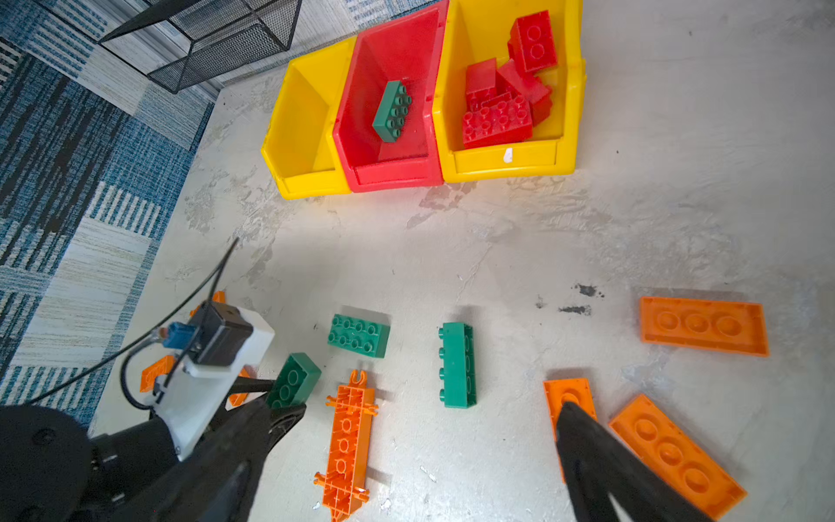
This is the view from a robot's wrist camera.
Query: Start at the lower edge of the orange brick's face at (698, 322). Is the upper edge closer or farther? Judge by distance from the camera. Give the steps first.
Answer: Normal (right, down, forward): [-0.45, -0.34, -0.82]
Result: farther
